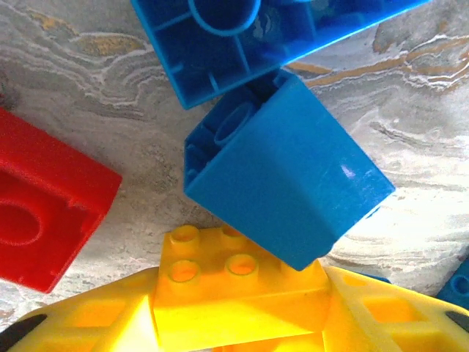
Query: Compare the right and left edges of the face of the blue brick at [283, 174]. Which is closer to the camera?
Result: the left edge
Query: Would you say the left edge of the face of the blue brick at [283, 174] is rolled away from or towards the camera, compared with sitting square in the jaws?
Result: towards the camera
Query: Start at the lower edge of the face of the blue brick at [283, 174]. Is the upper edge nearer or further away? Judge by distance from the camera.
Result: nearer
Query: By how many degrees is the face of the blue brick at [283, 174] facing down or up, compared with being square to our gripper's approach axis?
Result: down by 2°
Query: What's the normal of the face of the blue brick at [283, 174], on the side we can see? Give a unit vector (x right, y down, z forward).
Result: (0.13, 0.45, -0.88)
